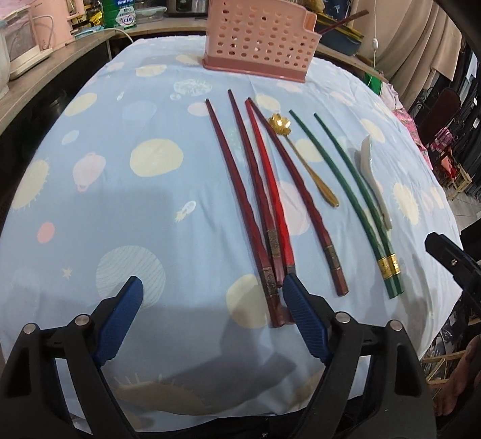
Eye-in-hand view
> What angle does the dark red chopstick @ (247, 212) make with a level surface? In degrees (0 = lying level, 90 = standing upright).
0 degrees
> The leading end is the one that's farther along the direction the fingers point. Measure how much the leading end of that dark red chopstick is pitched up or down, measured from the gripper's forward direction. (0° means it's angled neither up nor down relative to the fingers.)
48 degrees up
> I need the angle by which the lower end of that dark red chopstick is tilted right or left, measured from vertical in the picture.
18 degrees right
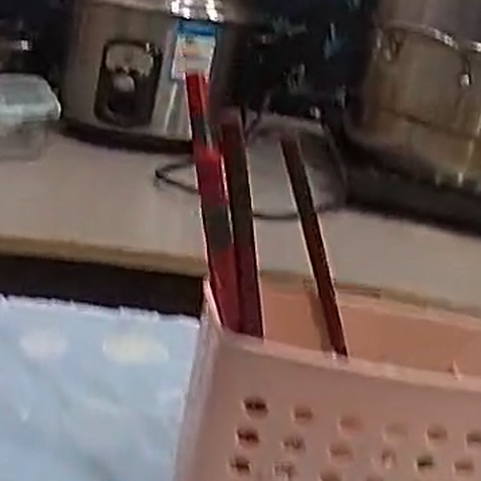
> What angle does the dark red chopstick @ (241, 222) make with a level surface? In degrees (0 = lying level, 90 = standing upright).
74 degrees
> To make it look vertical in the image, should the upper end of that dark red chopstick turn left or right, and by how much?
turn it 6 degrees right
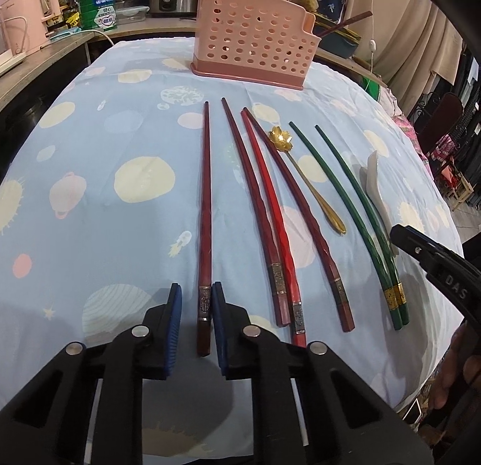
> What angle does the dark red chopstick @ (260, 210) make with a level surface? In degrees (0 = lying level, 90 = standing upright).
1 degree
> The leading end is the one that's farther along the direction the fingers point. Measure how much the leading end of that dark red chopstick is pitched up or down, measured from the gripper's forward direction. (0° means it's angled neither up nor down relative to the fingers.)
48 degrees up
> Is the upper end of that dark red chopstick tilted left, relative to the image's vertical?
yes
